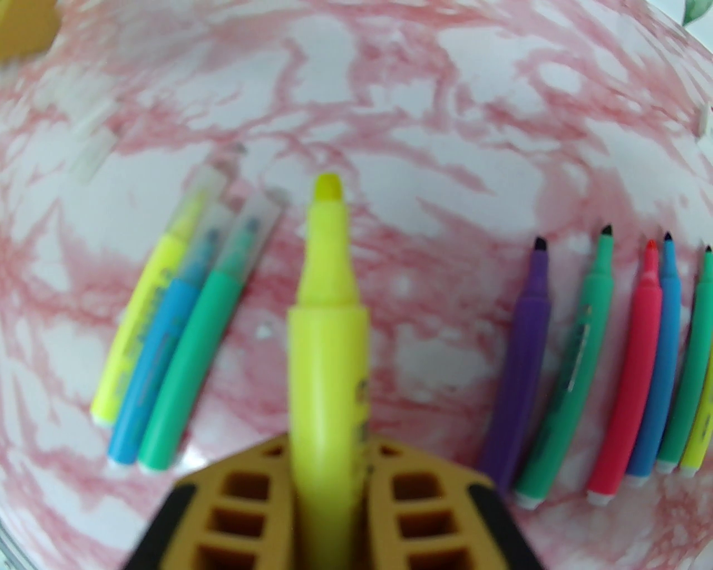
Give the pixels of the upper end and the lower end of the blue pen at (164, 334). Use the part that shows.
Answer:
(225, 206) and (118, 463)
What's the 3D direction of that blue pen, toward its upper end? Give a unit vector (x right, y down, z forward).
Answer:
x=0.39, y=-0.90, z=0.18
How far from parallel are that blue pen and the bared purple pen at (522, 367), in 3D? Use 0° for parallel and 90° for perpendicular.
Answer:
9 degrees
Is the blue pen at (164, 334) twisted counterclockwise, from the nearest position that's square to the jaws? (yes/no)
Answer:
no
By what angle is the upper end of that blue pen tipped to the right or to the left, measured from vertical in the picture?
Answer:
23 degrees to the right
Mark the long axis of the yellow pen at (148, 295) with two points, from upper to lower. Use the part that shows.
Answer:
(214, 168) and (99, 425)
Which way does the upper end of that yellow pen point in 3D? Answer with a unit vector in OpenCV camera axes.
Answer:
x=0.42, y=-0.90, z=0.16
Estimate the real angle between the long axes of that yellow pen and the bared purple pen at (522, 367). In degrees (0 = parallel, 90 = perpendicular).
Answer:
11 degrees
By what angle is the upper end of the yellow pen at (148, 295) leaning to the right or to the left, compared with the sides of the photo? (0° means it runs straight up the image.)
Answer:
24 degrees to the right
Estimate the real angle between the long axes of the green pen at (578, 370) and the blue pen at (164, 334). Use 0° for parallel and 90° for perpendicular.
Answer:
2 degrees
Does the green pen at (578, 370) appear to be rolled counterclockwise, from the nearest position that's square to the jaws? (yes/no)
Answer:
no
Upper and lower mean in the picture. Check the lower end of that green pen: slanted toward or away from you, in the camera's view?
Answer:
toward me
